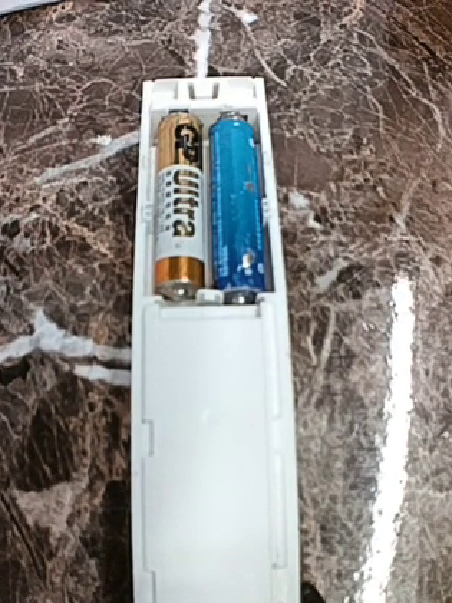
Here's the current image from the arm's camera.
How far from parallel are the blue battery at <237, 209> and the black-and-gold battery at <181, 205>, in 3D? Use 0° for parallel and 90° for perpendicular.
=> 2°
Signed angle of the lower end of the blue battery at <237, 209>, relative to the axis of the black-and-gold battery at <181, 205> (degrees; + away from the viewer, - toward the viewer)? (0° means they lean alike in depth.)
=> 1
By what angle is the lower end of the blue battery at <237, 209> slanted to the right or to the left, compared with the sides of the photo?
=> to the right by 1°
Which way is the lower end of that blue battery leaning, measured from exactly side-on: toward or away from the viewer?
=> toward the viewer
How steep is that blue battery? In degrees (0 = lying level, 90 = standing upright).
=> 0°
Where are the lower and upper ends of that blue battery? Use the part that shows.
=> <239, 303> and <234, 115>
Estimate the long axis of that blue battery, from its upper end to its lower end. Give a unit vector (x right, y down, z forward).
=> [0.01, 0.94, -0.34]
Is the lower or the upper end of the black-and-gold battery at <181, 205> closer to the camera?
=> the lower end
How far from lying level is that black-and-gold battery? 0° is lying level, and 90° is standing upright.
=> 1°
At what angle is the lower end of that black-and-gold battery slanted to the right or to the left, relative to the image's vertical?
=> 0°
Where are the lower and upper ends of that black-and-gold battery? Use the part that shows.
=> <180, 299> and <181, 112>
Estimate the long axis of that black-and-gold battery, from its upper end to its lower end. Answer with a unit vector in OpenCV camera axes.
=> [0.03, 0.93, -0.37]
